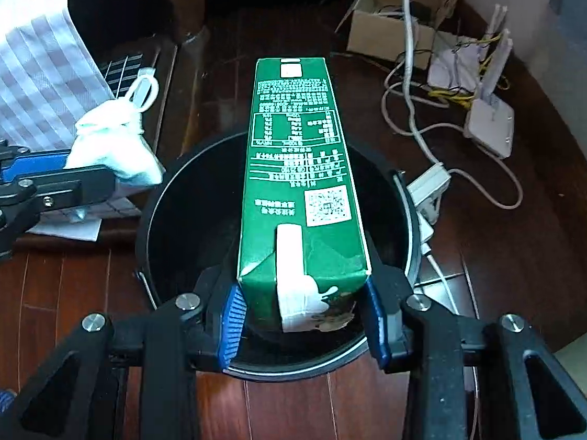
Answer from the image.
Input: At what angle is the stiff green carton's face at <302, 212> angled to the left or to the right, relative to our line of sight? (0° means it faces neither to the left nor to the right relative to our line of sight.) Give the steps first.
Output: Normal (right, down, forward): [-0.02, -0.57, -0.82]
Result: 0 deg
